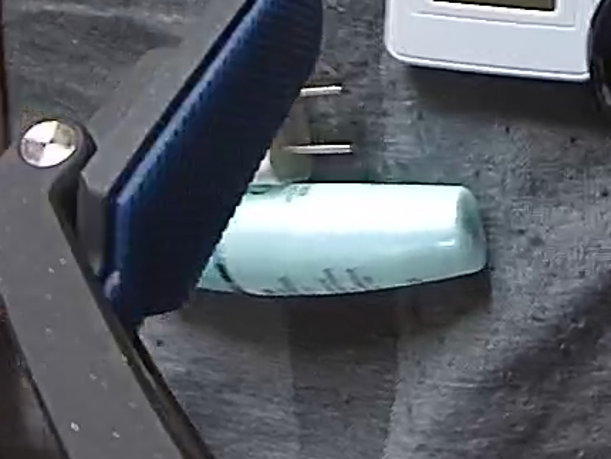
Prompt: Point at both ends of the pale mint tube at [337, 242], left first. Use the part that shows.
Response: [191, 255] and [482, 220]

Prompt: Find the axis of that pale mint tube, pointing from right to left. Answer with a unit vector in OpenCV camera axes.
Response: x=-0.91, y=0.16, z=0.38

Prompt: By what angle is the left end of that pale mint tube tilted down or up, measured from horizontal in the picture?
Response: Down by 7 degrees.

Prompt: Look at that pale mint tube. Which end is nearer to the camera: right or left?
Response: Right.

